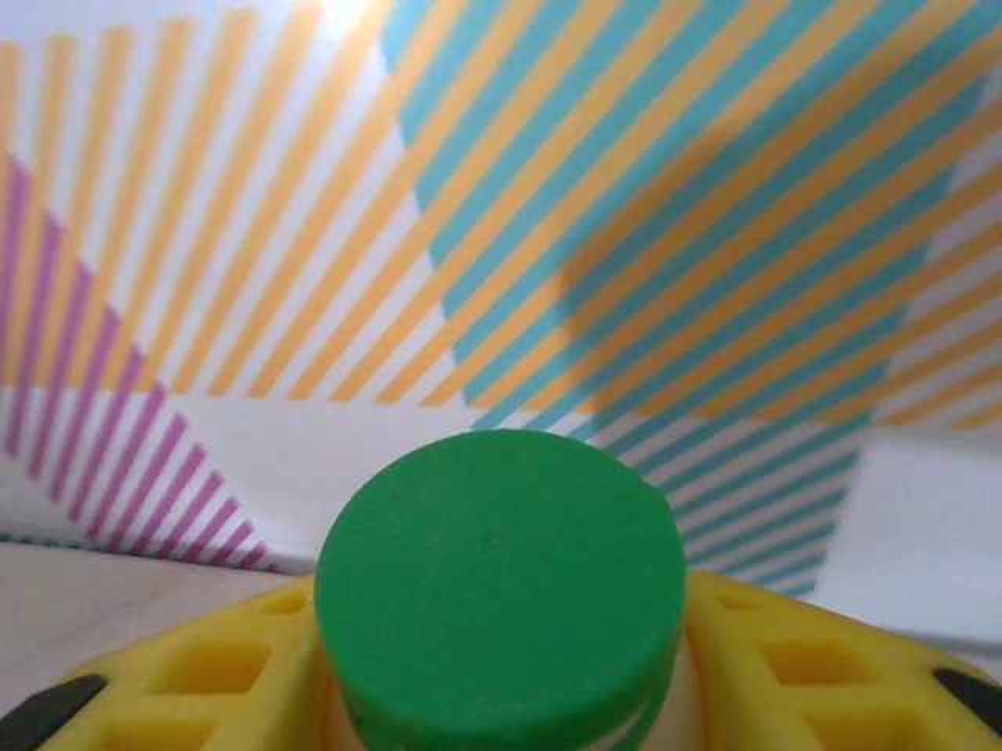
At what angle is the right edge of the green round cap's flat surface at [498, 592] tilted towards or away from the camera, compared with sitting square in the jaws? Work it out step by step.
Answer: Normal (right, down, forward): [-0.03, -0.78, -0.62]
Line between the fingertips: [1.00, -0.01, 0.00]
Result: 1° towards
